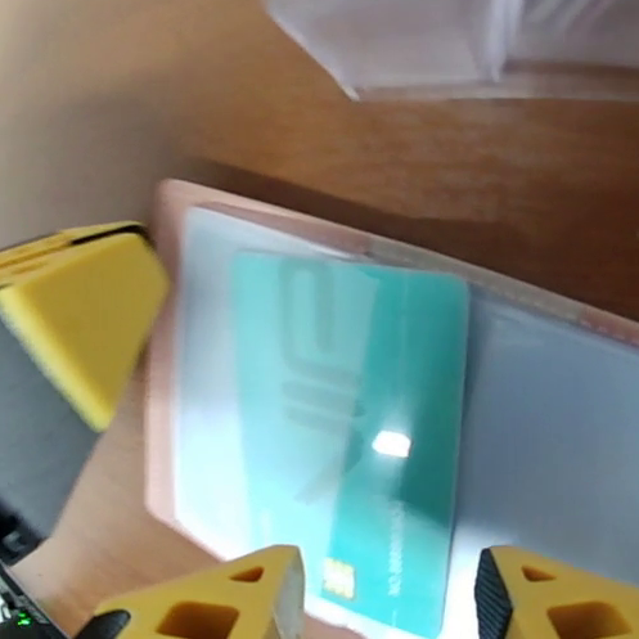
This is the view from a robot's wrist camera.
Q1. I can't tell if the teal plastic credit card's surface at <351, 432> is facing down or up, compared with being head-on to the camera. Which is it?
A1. Down

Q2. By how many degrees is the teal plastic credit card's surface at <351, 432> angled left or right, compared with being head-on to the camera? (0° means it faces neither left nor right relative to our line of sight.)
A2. 33 deg left

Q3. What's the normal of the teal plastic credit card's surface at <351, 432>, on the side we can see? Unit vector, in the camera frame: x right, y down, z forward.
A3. [-0.56, 0.21, -0.80]

